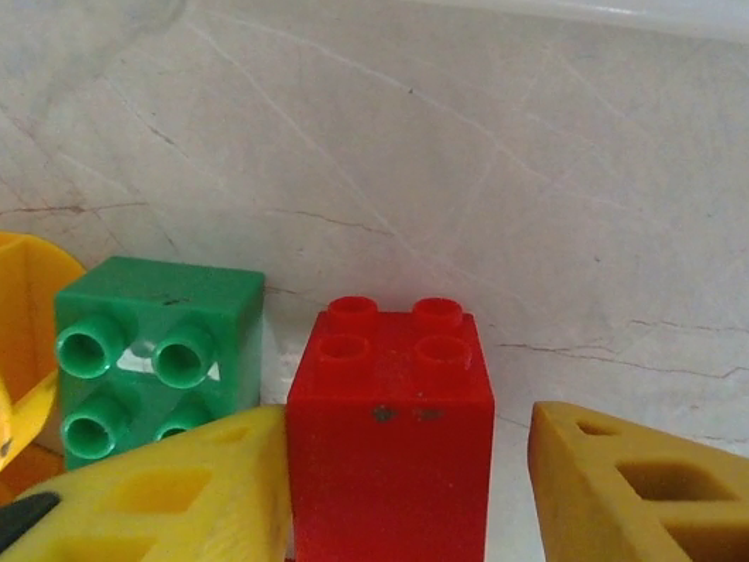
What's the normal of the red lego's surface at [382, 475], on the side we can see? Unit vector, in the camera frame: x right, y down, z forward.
(-0.07, 0.34, -0.94)
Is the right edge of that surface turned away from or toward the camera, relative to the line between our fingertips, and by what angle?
toward by 1°
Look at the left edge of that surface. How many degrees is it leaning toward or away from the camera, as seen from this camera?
away by 4°
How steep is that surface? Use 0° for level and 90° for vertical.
2°
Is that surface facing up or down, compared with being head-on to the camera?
down
